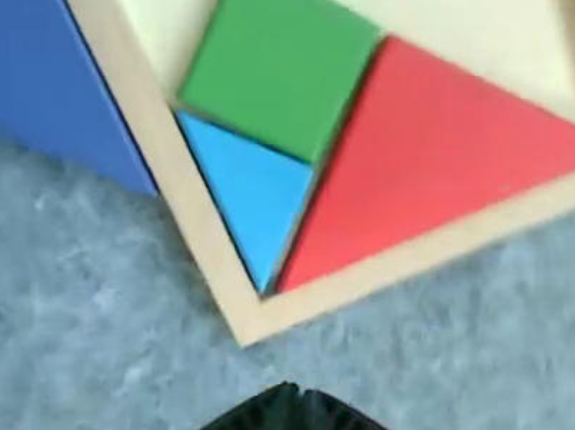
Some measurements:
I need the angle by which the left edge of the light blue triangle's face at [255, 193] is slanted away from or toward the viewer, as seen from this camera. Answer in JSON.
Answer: {"direction": "toward", "degrees": 3}
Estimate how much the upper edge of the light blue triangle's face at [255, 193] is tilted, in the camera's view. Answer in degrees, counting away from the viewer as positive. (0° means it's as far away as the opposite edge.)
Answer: -9
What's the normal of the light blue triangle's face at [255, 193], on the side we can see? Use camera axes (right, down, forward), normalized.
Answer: (0.10, 0.18, -0.98)
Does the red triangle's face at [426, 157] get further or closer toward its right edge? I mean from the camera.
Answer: further
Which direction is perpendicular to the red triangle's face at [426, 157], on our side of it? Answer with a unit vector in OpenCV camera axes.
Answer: (0.09, 0.20, -0.98)
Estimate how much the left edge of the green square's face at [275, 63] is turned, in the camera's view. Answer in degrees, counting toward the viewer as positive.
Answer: 5
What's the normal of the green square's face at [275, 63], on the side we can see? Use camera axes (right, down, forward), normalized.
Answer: (0.10, 0.17, -0.98)
